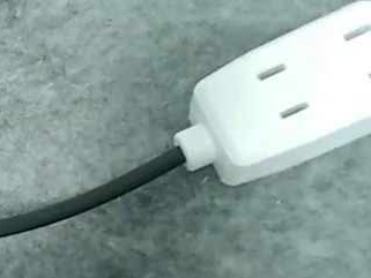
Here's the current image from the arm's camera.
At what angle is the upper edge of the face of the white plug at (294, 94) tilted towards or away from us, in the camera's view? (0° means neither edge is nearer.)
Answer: 22 degrees away.
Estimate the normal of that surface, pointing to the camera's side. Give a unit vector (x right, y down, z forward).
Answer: x=0.06, y=-0.31, z=-0.95
